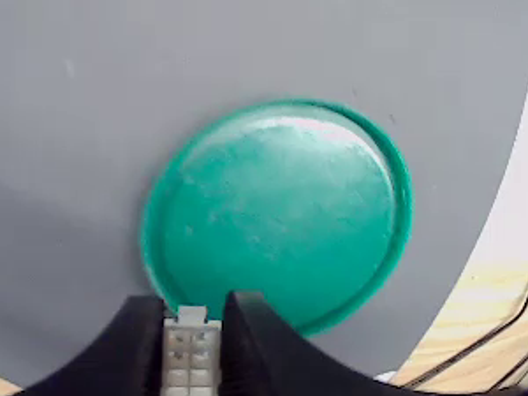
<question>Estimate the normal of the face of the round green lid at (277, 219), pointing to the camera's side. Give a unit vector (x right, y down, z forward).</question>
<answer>(0.15, 0.24, -0.96)</answer>
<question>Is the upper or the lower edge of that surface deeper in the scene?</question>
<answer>lower</answer>
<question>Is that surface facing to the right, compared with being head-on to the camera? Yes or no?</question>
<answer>yes</answer>
